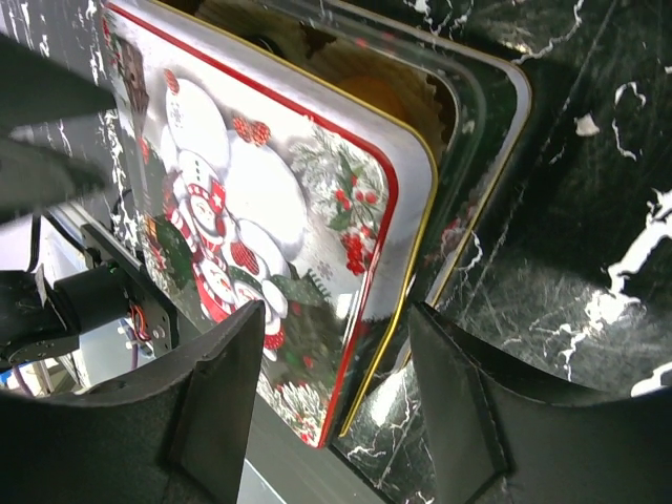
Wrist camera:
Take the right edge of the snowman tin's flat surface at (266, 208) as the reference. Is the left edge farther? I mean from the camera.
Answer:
yes
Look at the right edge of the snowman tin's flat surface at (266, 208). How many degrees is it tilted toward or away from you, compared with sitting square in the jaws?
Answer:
toward by 42°
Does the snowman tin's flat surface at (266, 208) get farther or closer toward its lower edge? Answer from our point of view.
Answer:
farther
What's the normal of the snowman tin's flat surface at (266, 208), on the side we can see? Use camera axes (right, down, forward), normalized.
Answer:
[-0.67, 0.38, -0.64]
